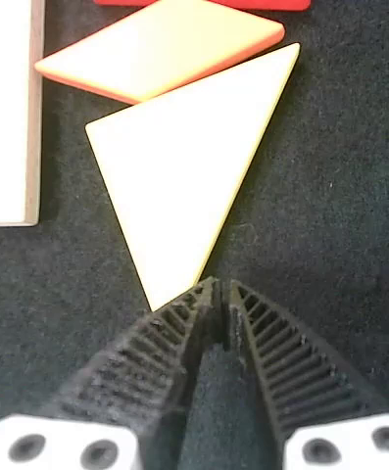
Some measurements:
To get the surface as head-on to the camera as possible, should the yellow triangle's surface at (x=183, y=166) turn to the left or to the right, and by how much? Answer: Turn it 10° to the right.
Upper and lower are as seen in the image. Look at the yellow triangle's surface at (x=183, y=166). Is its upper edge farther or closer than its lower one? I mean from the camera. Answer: Farther.
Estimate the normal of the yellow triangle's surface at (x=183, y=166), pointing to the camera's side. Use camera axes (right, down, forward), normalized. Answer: (-0.14, -0.08, -0.99)
